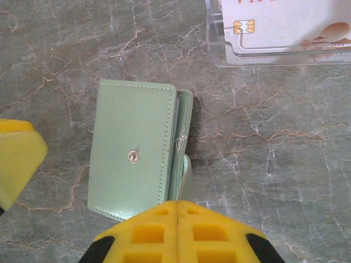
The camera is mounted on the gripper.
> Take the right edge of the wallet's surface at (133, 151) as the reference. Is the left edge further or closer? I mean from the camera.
Further
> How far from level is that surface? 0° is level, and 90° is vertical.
5°
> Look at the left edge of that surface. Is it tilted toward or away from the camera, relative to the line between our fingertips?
Away from the camera
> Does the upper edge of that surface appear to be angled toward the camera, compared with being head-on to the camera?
Yes
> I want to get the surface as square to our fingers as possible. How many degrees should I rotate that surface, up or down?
Turn it 22° down
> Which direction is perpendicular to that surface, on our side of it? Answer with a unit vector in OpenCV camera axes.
[-0.40, 0.08, -0.91]
